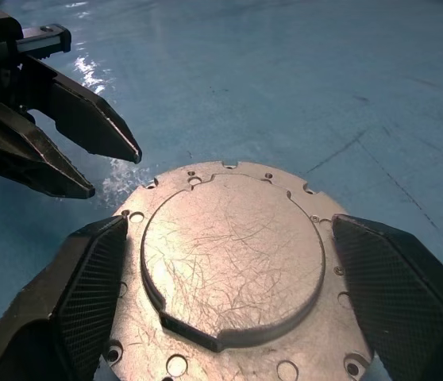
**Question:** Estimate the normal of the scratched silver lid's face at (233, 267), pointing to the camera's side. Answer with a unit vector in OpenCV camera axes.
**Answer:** [0.02, -0.70, -0.71]

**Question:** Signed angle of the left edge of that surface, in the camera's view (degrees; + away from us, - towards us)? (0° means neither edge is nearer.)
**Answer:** -4

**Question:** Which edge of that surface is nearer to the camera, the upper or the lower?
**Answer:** the lower edge

